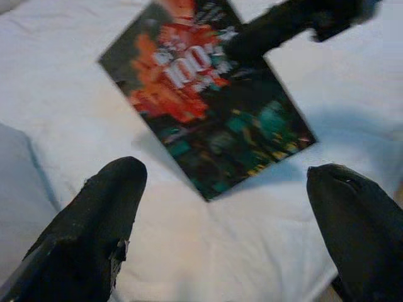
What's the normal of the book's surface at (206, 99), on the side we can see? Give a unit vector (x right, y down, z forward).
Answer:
x=-0.24, y=0.42, z=-0.88
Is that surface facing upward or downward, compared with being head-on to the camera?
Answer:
down
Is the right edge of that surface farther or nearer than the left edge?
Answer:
nearer
